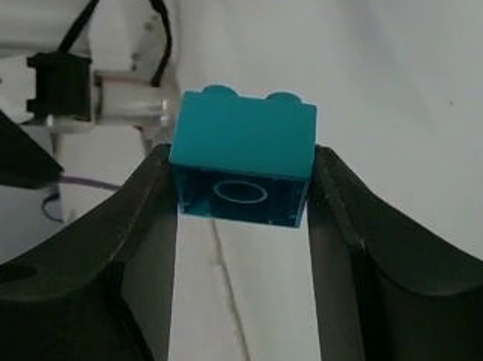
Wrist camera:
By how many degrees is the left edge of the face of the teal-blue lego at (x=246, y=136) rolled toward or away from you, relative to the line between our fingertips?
Toward me by 2 degrees.
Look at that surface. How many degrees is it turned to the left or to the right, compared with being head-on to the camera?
To the right by 2 degrees.
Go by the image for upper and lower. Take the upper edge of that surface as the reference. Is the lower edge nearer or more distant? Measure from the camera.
Nearer.
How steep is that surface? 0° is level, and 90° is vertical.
68 degrees.
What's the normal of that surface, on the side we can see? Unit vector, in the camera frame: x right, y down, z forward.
(0.02, -0.46, -0.89)
